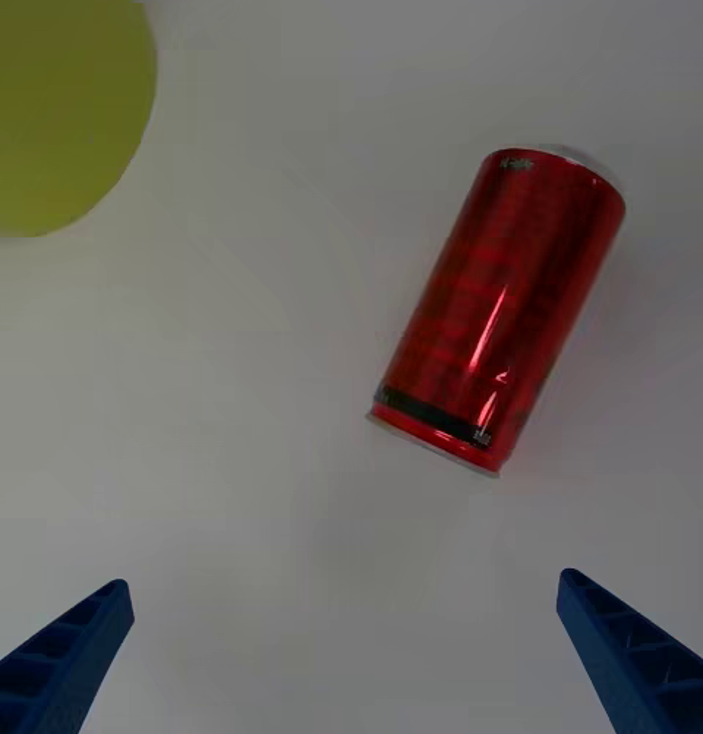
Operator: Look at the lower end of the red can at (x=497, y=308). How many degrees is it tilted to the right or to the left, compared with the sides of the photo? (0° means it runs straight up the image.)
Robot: Left by 24°
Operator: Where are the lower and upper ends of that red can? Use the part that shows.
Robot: (x=434, y=447) and (x=569, y=149)
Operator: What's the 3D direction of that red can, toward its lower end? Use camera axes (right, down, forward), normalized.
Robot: (-0.41, 0.91, -0.04)
